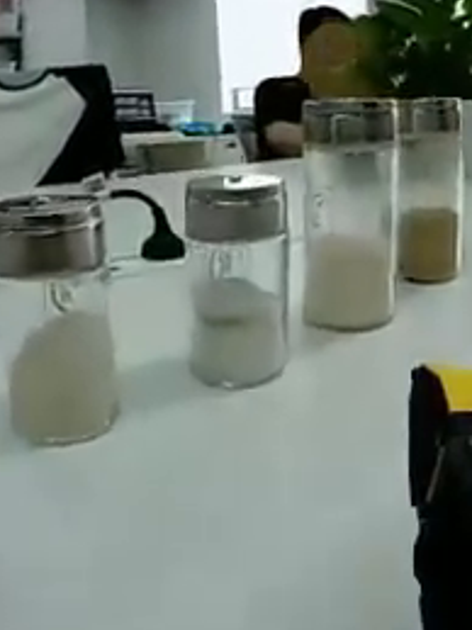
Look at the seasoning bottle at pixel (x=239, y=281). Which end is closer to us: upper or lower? upper
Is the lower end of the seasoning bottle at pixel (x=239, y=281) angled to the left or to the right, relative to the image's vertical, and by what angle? 2° right
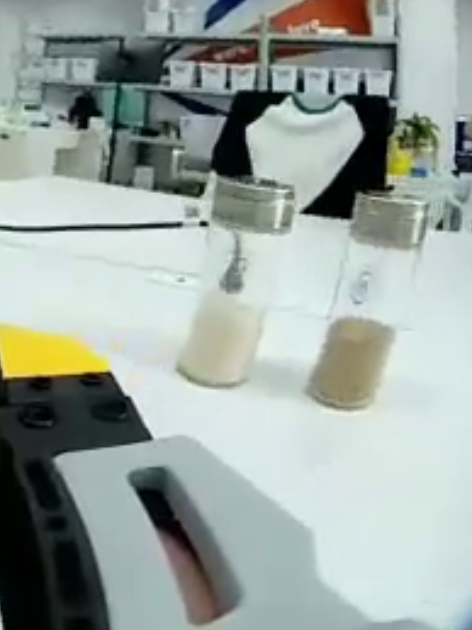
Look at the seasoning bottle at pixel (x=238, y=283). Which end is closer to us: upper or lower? upper
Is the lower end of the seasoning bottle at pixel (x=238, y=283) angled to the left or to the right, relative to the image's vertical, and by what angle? 14° left
